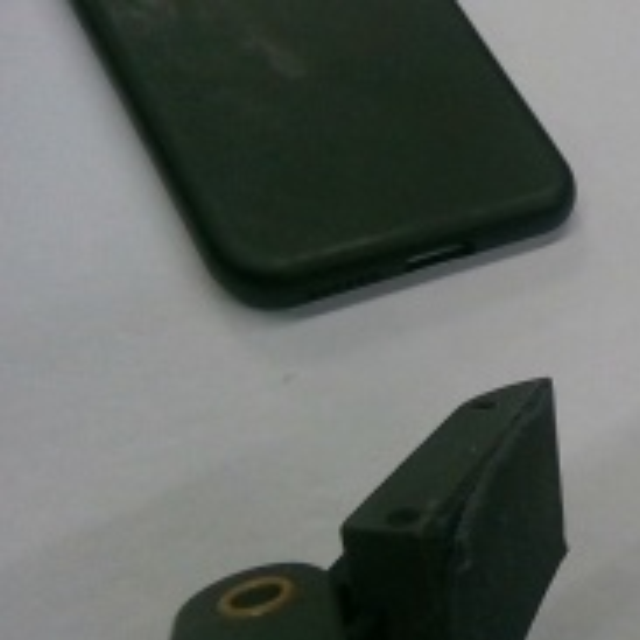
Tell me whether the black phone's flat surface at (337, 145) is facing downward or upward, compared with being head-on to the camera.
upward
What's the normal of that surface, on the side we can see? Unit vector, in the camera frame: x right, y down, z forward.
x=-0.09, y=-0.52, z=-0.85
